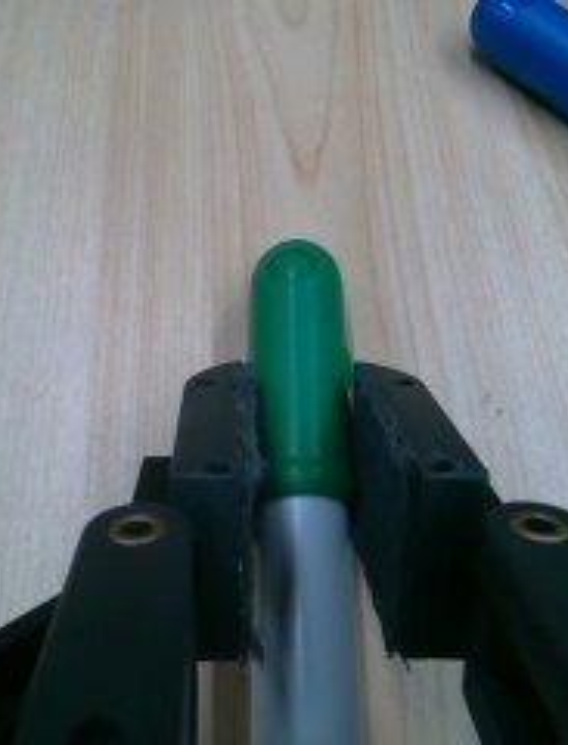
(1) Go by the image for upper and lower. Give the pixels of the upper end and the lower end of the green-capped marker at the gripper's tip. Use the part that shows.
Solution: 291,240 and 310,500
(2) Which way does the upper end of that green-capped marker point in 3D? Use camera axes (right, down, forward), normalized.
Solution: [-0.05, -0.87, 0.48]
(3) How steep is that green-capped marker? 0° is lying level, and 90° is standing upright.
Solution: 3 deg
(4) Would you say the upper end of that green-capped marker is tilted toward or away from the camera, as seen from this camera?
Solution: away
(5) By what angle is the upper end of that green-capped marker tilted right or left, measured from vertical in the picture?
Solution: left by 4 deg
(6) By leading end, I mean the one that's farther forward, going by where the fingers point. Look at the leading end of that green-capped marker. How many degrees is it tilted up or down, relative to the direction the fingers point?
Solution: up by 43 deg
